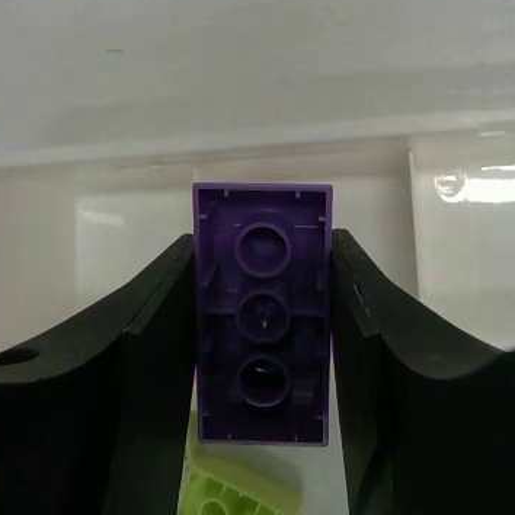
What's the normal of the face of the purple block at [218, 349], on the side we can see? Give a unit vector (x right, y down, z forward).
(-0.06, 0.17, -0.98)
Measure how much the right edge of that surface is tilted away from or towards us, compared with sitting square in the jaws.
0 degrees
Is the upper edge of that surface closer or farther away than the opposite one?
closer
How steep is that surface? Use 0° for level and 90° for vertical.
16 degrees
